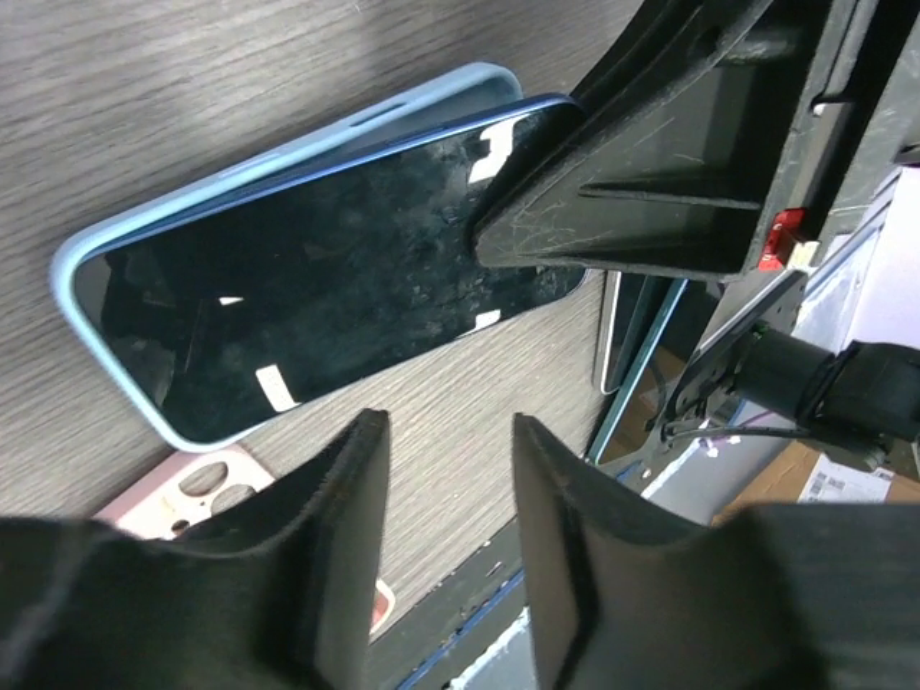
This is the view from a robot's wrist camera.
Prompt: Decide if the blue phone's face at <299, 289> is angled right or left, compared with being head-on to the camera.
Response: Right

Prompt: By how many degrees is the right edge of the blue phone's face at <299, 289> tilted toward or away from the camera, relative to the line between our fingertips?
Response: Away by 26°

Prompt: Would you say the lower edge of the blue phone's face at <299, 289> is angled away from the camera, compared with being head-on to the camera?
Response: Yes

